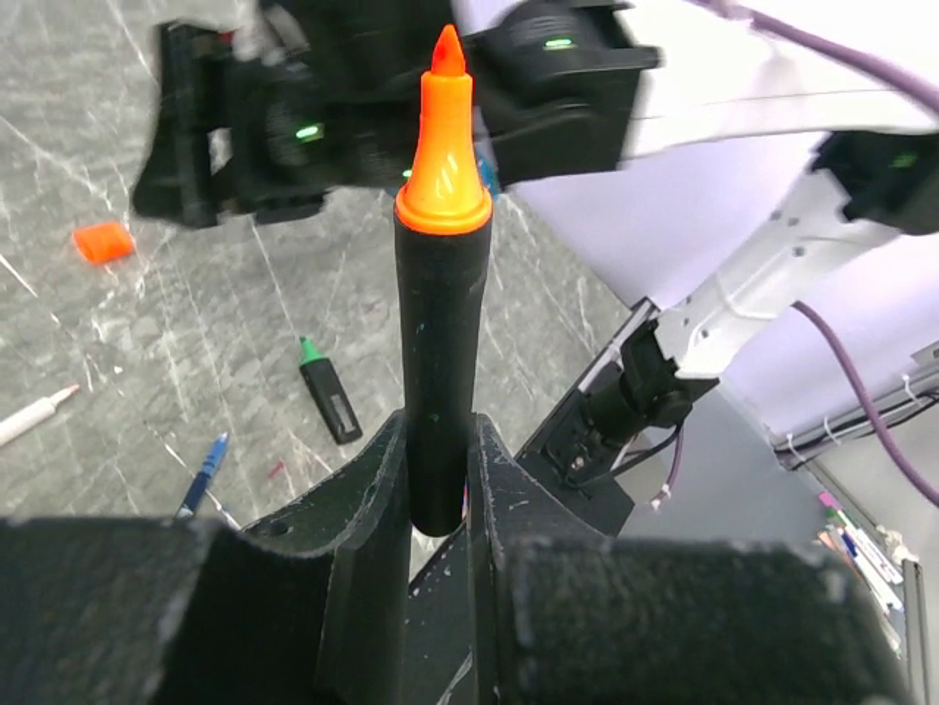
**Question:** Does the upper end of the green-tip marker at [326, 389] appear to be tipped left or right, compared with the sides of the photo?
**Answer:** Left.

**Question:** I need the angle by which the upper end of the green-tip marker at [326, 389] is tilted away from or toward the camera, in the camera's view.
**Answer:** Away by 19°.

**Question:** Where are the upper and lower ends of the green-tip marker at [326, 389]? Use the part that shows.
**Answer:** [301, 337] and [351, 441]

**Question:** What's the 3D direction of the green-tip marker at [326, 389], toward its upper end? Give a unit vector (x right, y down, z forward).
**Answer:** x=-0.47, y=-0.84, z=0.27

